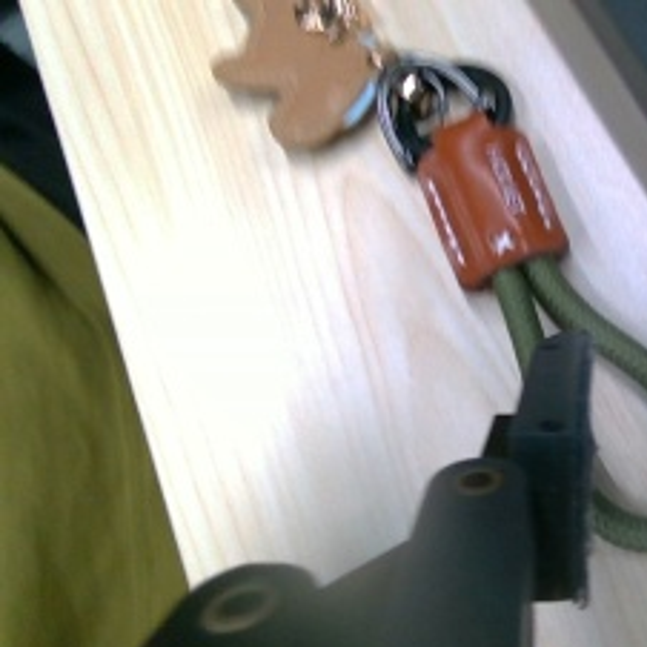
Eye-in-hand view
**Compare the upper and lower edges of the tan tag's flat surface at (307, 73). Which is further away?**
Upper.

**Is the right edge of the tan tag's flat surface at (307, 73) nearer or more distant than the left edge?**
Nearer.

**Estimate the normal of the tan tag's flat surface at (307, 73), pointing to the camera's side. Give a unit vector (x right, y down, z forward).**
[-0.53, -0.21, -0.82]

